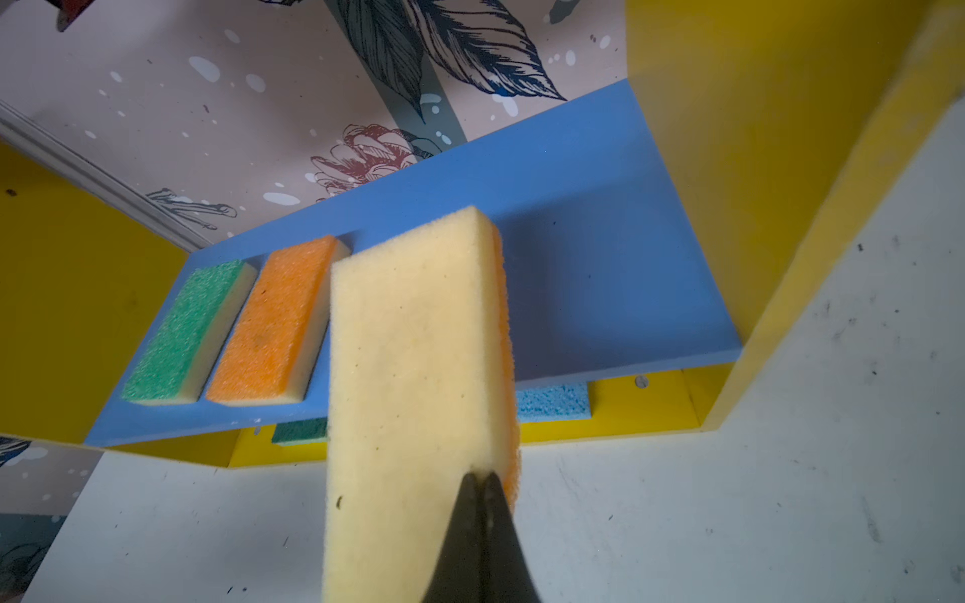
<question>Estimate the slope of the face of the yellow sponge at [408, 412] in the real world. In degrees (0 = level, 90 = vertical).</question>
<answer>16°.</answer>
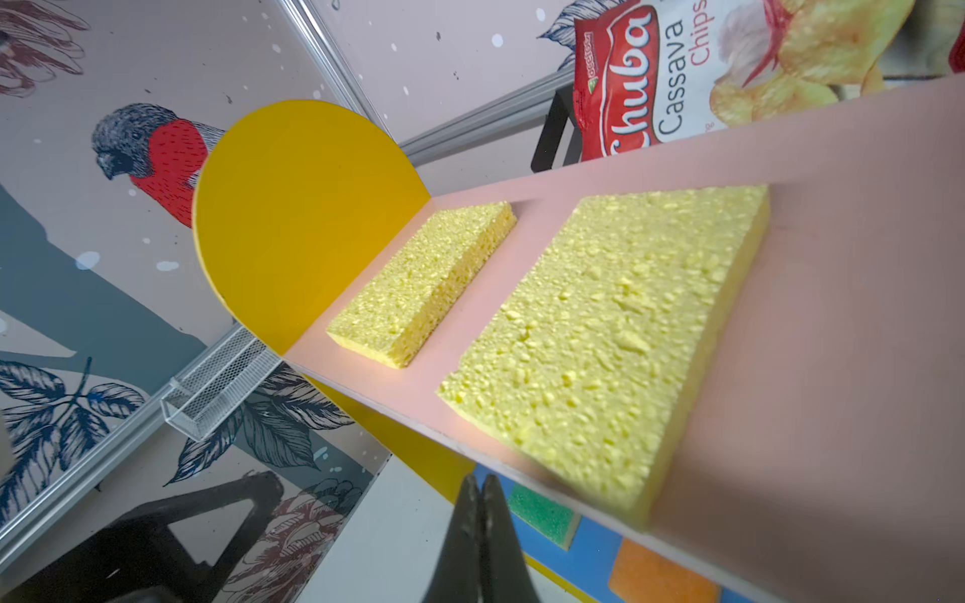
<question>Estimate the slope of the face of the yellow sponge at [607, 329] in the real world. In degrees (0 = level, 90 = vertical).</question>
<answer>0°.</answer>
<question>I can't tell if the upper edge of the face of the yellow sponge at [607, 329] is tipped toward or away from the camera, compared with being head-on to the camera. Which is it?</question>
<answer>Away from the camera.</answer>
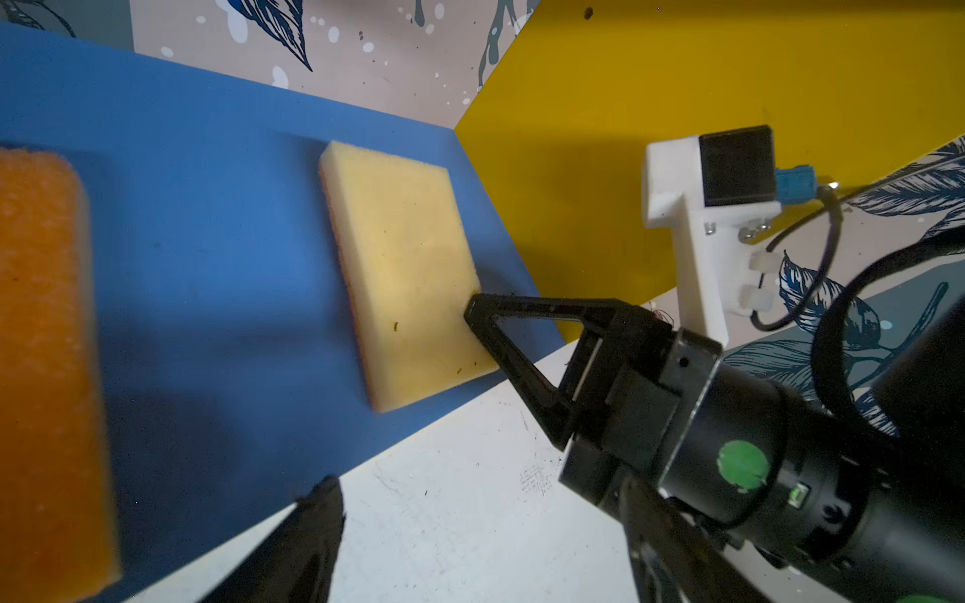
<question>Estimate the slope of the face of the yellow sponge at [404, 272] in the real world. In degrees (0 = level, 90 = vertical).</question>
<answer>13°.</answer>
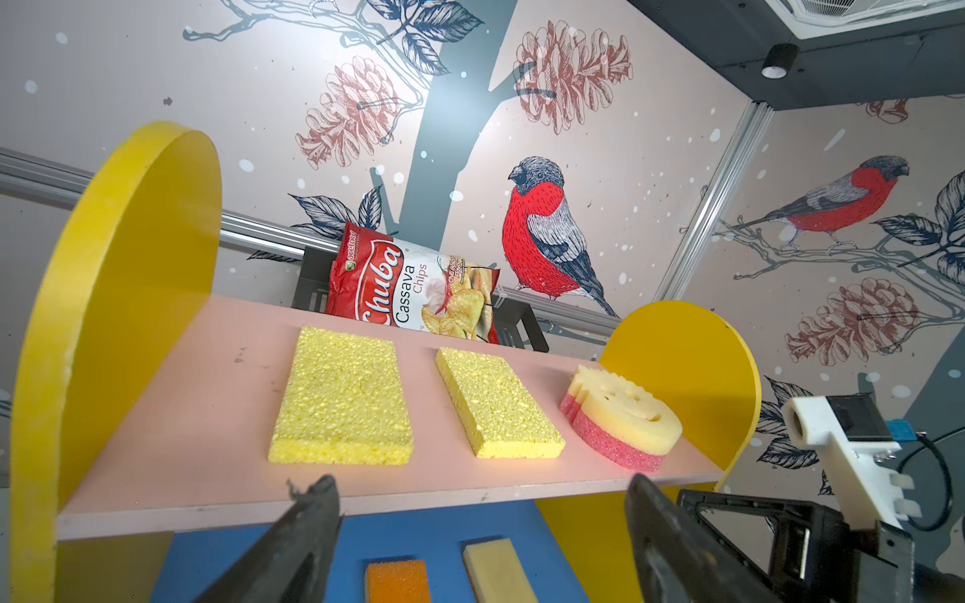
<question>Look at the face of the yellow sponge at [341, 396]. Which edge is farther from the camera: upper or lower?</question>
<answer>The upper edge.</answer>
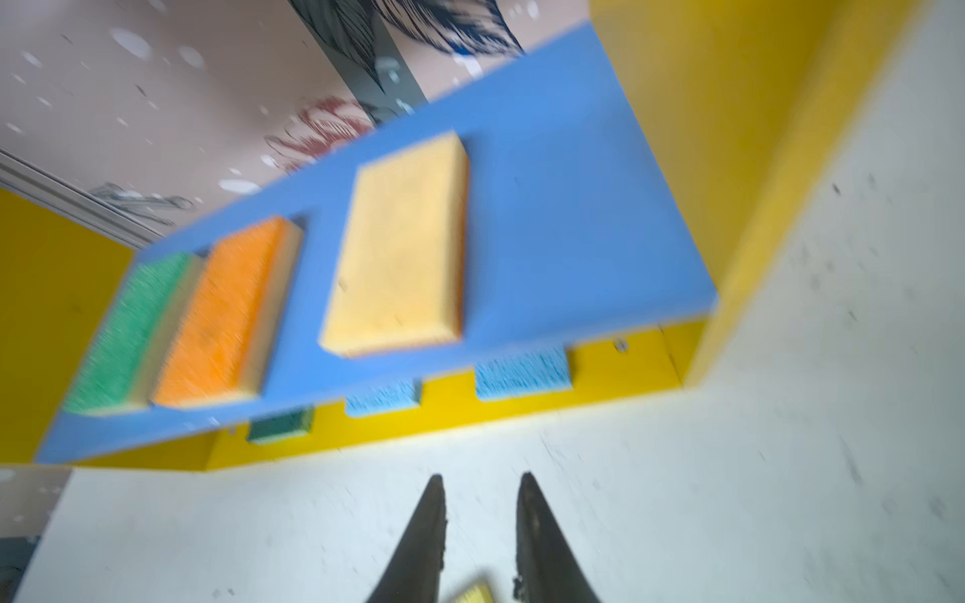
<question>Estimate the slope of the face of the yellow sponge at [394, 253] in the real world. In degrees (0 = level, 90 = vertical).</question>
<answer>1°.</answer>
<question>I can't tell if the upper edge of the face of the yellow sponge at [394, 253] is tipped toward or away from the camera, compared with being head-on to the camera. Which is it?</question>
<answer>Away from the camera.</answer>
